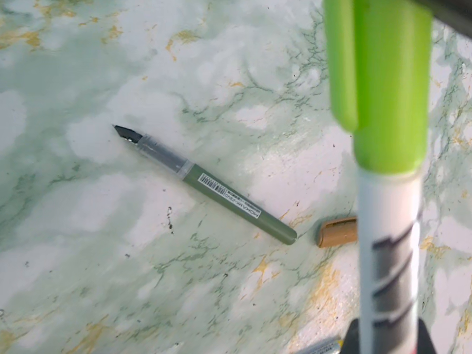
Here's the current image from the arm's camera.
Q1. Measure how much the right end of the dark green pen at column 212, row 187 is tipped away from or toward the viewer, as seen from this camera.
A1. away from the viewer by 3 degrees

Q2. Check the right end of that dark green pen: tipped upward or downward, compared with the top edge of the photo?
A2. downward

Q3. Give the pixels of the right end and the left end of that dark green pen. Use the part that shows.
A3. column 295, row 241 and column 115, row 124

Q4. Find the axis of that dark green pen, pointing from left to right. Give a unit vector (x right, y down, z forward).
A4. x=0.82, y=0.56, z=0.08

